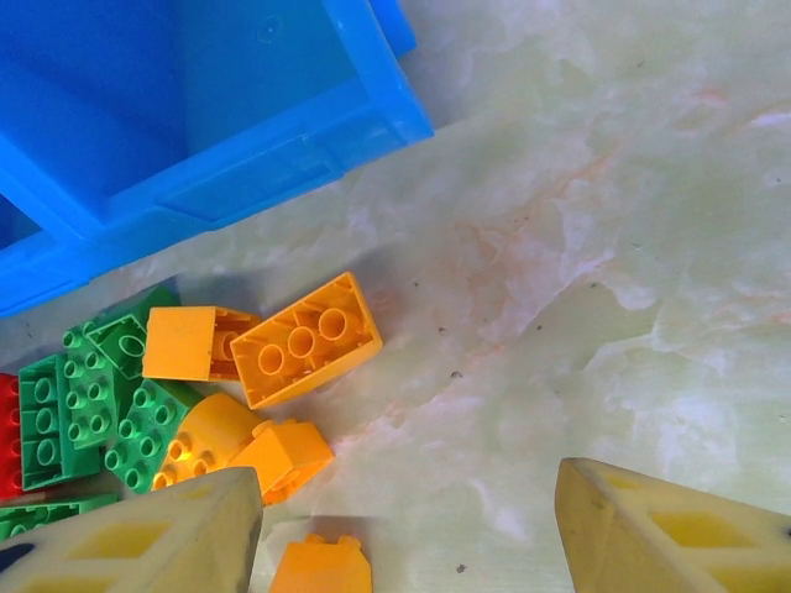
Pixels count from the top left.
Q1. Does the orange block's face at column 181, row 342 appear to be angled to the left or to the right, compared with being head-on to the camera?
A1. left

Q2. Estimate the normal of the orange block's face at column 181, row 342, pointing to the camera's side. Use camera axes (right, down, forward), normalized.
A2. x=-0.38, y=-0.17, z=-0.91

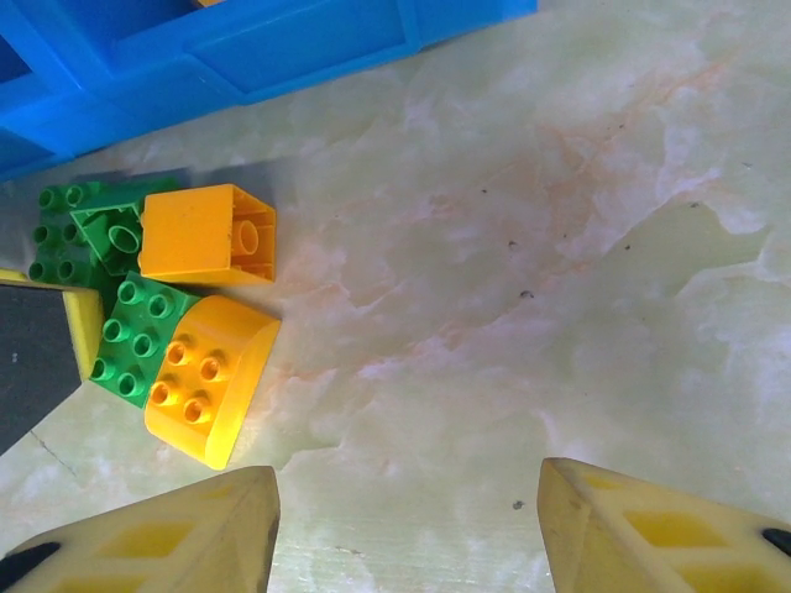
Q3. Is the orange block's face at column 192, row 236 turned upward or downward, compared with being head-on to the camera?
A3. up

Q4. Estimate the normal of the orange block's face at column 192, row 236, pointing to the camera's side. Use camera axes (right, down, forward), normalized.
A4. x=-0.27, y=-0.13, z=-0.96

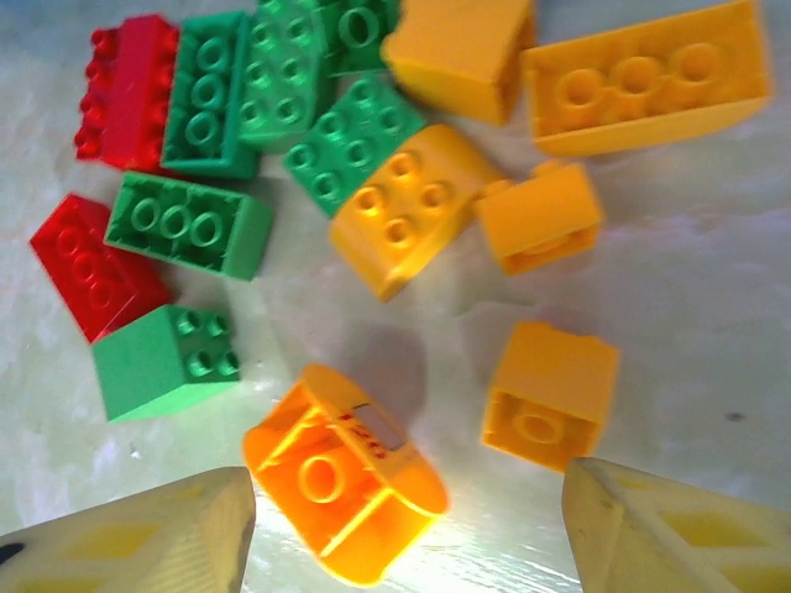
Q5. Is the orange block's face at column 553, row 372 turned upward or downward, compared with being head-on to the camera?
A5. up

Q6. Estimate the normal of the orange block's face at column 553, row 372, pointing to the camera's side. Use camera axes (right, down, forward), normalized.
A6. x=-0.05, y=-0.71, z=-0.70

